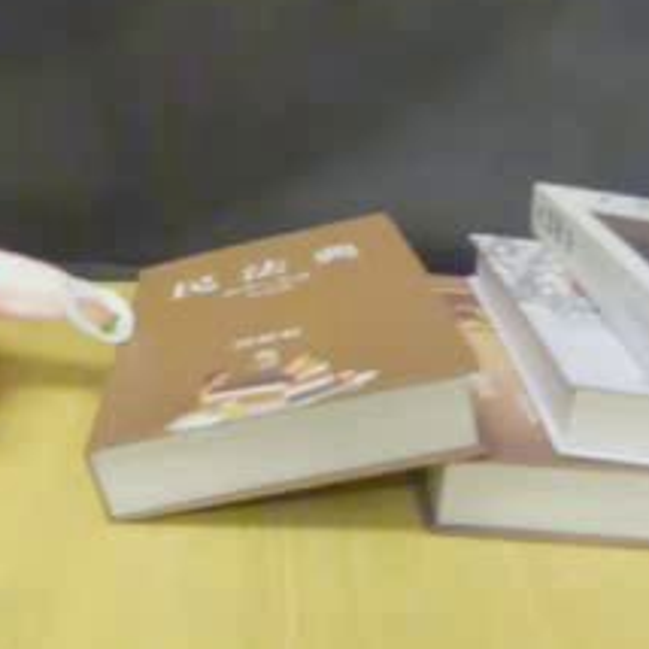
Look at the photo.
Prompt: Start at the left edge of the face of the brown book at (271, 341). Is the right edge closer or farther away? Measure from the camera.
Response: Closer

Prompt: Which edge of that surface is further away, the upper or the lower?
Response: Upper

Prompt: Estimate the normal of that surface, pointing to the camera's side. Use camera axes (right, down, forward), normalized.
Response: x=-0.25, y=-0.89, z=-0.37

